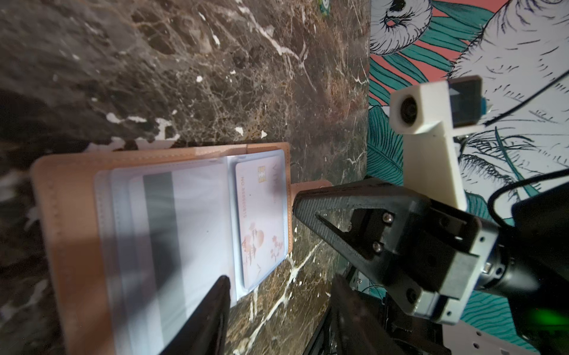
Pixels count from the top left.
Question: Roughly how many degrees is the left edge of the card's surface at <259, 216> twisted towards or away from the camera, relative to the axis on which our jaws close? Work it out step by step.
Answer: Normal (right, down, forward): [0.85, 0.07, -0.52]
Line between the fingertips: [1.00, 0.00, 0.04]
Result: 56° towards.

